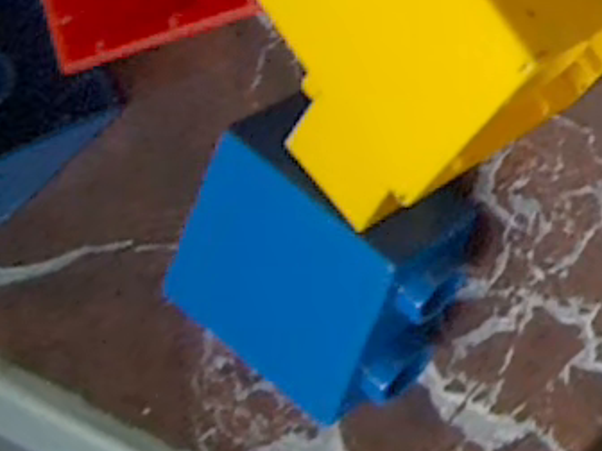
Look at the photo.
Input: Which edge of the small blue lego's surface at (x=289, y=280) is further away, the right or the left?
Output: Left
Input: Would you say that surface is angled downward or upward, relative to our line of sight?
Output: Down
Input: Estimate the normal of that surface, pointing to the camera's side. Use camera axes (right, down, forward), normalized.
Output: (-0.74, 0.39, -0.56)
